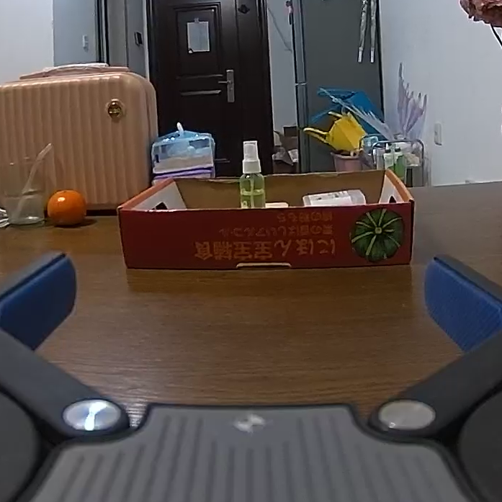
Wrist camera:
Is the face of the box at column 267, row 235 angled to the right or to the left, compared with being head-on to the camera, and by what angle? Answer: To the left by 6 degrees.
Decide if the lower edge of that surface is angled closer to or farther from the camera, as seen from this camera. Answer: Farther from the camera.
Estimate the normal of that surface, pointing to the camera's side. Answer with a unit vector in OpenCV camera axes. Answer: [-0.13, 0.35, -0.93]
